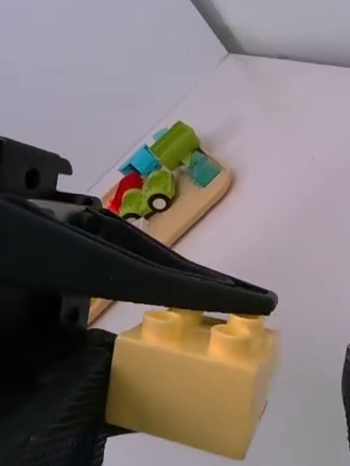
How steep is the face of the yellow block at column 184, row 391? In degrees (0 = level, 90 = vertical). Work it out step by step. Normal (right, down, forward): (-0.23, 0.02, -0.97)
Up: (-0.64, -0.60, -0.48)
Result: 53 deg
